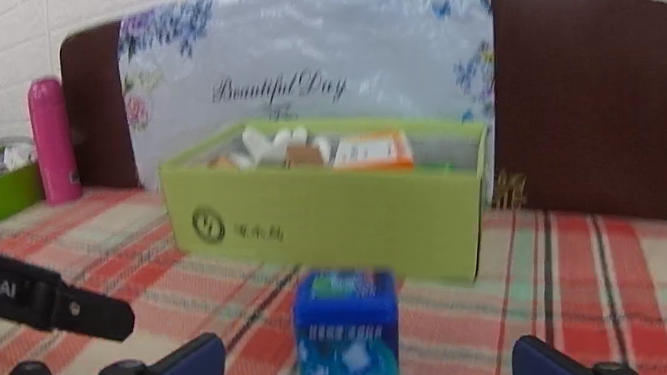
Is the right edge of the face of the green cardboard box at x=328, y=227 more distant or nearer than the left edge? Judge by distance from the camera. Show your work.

Normal (right, down, forward): (-0.33, 0.39, -0.86)
Result: Nearer

